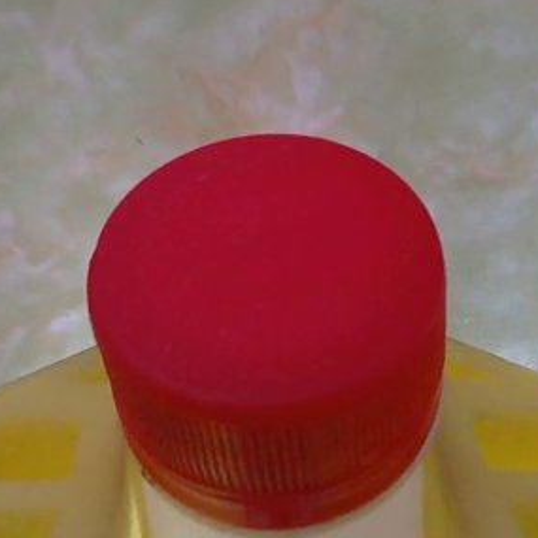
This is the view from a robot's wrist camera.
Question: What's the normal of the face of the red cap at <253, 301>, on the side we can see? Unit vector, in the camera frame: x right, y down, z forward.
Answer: [-0.05, -0.63, -0.78]

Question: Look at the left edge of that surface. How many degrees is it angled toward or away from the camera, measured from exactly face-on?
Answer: Away by 5 deg.

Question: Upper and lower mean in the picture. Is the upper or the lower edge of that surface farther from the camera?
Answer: Upper.

